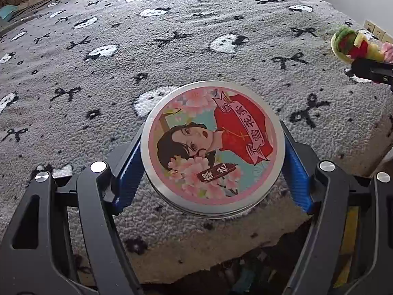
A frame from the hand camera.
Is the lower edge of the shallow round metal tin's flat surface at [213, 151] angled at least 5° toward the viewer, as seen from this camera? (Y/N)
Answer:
Y
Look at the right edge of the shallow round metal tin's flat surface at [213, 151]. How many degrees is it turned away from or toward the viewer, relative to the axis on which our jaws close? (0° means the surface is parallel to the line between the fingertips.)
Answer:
2° away
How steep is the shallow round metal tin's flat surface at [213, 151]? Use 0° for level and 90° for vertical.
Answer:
11°
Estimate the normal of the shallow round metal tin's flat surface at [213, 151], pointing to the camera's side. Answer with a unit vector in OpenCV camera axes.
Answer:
[-0.03, -0.33, -0.94]
